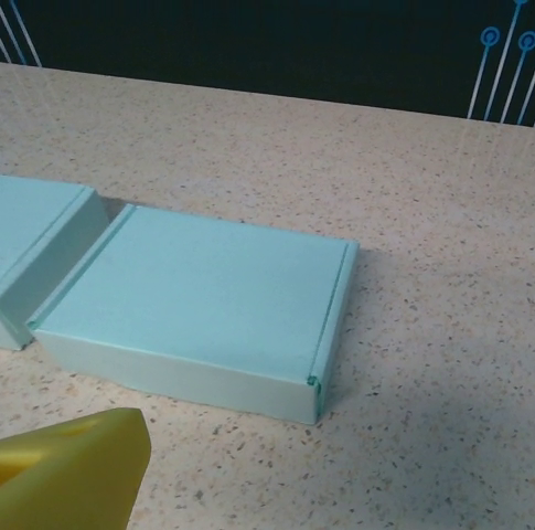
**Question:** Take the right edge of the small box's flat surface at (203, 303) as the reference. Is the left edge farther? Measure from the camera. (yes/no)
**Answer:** yes

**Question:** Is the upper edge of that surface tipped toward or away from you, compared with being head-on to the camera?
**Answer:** away

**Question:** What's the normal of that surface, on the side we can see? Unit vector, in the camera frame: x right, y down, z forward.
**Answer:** x=-0.09, y=-0.68, z=-0.72

